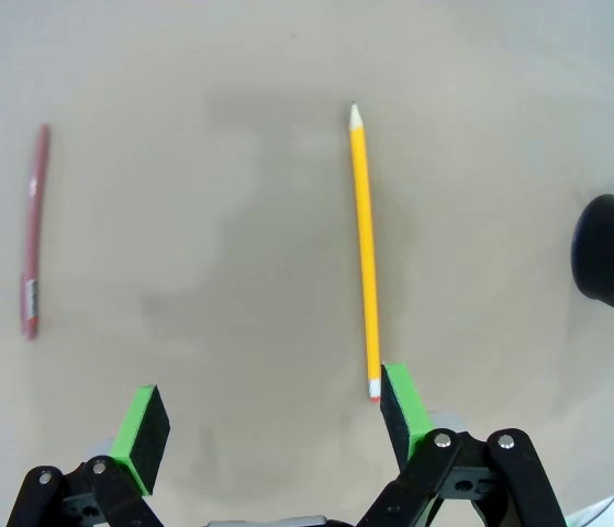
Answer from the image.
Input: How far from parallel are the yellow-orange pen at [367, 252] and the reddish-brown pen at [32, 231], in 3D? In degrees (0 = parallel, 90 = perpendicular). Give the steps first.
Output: Ends: lower [373, 401]; upper [351, 103]
Axis, upper to lower (right, down, forward): x=0.10, y=0.97, z=0.24
Other ends: upper [46, 124]; lower [29, 339]
Other axis, lower to upper: x=0.23, y=-0.95, z=-0.19
Result: 19°
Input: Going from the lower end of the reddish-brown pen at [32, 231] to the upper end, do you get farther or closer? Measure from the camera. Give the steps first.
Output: Ends: upper [46, 124]; lower [29, 339]
Axis, lower to upper (right, down, forward): x=0.23, y=-0.95, z=-0.19
Result: closer
